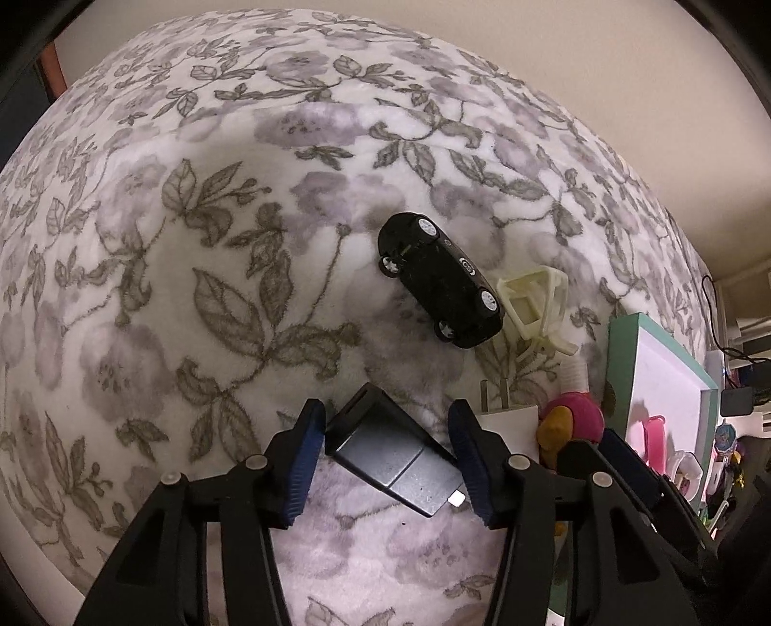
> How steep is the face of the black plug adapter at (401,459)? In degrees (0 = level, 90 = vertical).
7 degrees
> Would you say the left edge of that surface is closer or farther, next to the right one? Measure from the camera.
closer
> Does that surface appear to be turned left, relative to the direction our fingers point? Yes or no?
no
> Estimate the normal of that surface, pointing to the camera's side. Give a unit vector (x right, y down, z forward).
(0.23, -0.13, -0.96)
